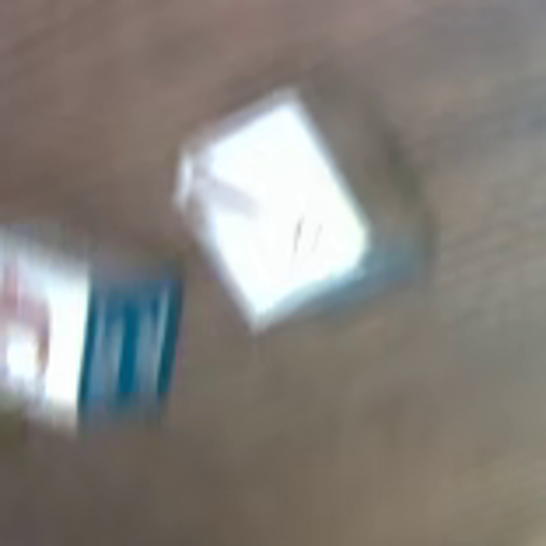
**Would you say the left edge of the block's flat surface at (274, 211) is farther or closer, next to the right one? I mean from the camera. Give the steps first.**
Normal (right, down, forward): [-0.52, 0.09, -0.85]
Result: farther

